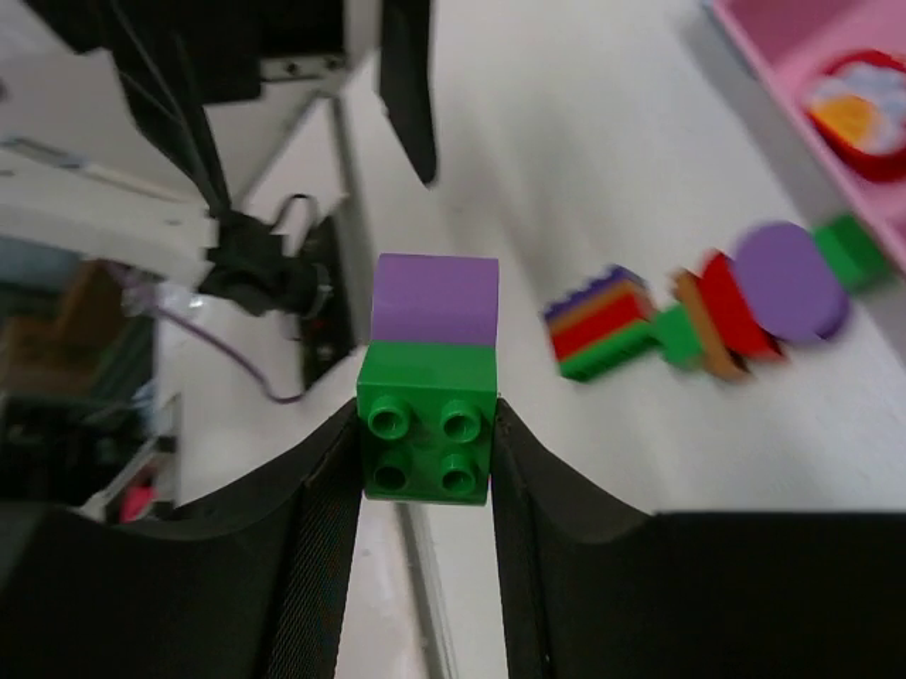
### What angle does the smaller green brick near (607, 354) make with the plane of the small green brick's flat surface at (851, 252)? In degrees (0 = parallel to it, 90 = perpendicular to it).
1°

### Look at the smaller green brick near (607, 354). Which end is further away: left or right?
left

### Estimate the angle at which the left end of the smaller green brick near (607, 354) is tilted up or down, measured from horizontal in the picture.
26° down

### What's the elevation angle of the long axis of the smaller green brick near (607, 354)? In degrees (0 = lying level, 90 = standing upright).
2°

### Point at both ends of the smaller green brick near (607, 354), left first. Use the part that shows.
(562, 376) and (654, 331)

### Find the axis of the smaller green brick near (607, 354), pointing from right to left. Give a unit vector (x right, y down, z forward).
[-0.70, 0.44, 0.56]

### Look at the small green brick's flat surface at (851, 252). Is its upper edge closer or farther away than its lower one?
farther away

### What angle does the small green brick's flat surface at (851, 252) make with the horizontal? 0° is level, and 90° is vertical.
1°

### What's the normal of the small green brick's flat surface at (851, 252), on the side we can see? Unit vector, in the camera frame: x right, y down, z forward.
[-0.71, -0.21, -0.68]

